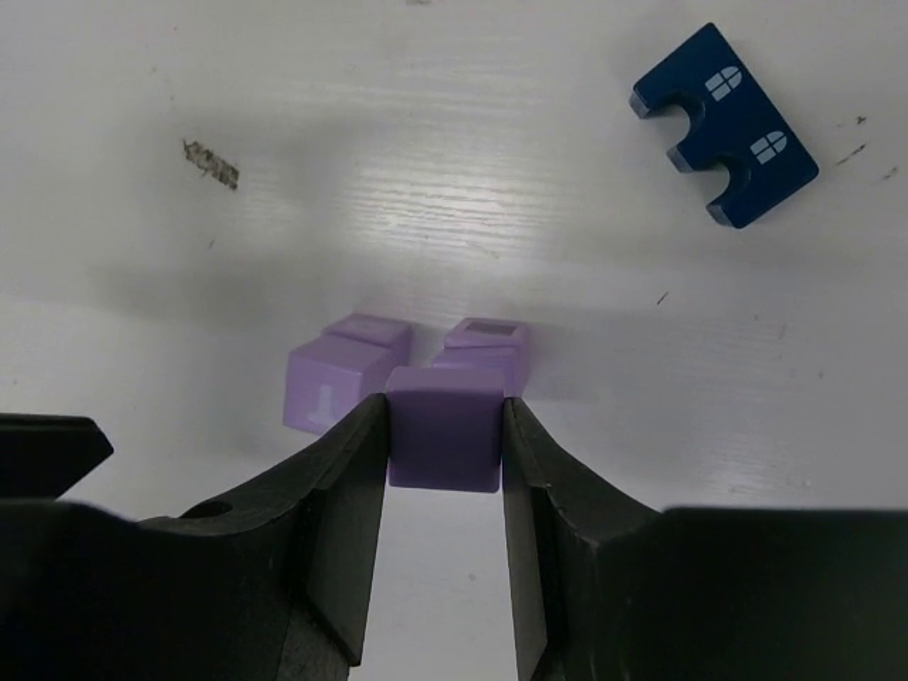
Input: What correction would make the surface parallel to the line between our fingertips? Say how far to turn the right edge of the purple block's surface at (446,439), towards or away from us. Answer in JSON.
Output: {"turn": "away", "degrees": 5}
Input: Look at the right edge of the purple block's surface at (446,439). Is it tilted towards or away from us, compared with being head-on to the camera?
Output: Towards
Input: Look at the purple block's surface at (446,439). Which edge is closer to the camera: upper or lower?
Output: Upper
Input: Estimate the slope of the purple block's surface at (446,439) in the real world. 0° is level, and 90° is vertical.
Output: 7 degrees
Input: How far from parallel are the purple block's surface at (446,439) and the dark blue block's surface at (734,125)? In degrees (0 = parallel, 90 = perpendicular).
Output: 8 degrees
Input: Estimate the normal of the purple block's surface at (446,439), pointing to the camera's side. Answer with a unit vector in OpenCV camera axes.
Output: (-0.11, 0.27, -0.96)
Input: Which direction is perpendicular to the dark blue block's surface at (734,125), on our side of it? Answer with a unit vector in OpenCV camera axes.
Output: (-0.25, 0.25, -0.94)
